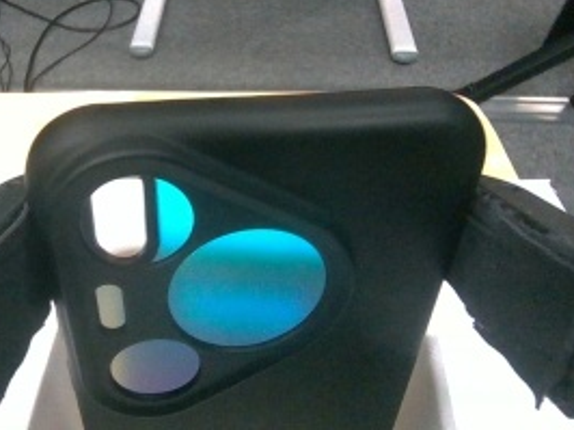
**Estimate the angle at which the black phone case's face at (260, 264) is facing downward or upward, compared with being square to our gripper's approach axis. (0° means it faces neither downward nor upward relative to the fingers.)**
Downward by 5°

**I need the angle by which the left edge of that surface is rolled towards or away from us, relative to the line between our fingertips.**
Towards us by 5°

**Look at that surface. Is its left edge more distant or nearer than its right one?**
Nearer

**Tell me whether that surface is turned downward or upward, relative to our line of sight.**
Downward

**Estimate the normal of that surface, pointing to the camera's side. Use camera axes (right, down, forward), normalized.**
[0.24, 0.48, -0.85]

